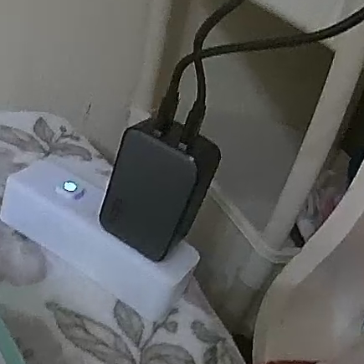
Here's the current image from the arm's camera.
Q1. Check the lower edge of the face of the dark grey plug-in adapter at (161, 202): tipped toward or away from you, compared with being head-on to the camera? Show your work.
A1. Normal (right, down, forward): (-0.31, 0.34, -0.89)
Result: away

